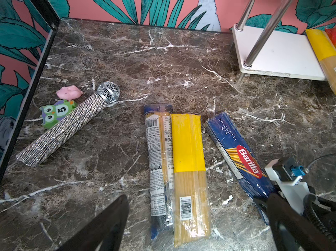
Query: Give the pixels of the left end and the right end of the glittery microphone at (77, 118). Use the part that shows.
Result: (24, 163) and (116, 85)
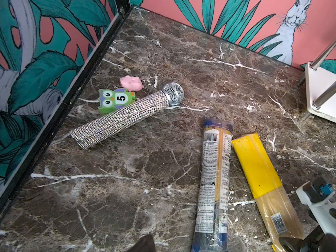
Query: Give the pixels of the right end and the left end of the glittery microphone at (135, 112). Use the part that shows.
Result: (183, 89) and (75, 141)
